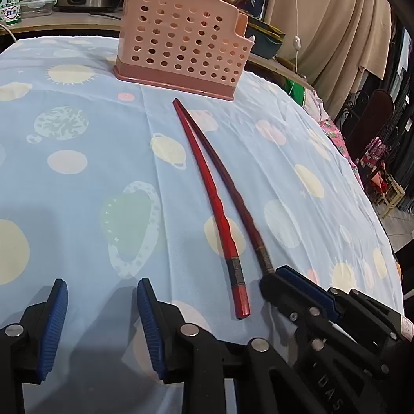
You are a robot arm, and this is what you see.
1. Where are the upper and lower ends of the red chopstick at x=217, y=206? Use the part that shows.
x=173, y=99 and x=243, y=318
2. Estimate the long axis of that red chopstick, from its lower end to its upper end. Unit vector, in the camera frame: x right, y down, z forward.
x=-0.24, y=-0.80, z=0.55
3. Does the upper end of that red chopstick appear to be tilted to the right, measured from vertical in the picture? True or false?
False
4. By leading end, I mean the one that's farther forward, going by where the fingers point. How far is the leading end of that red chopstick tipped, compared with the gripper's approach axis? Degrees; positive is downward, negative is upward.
-41
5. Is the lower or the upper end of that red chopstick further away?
Upper
